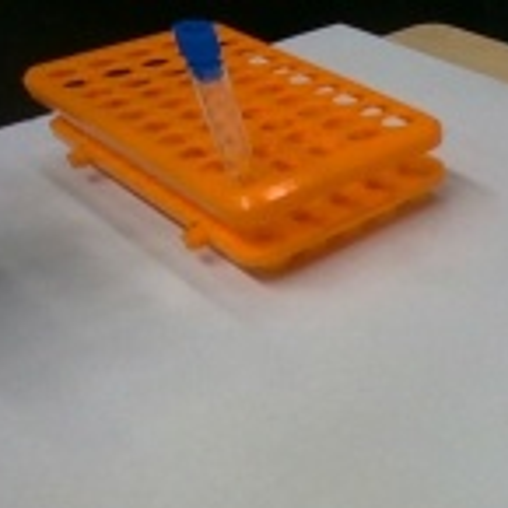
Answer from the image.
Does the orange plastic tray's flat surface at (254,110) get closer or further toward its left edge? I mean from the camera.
Further
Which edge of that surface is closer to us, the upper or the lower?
Lower
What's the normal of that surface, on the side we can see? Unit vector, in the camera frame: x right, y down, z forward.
x=-0.27, y=-0.83, z=-0.49
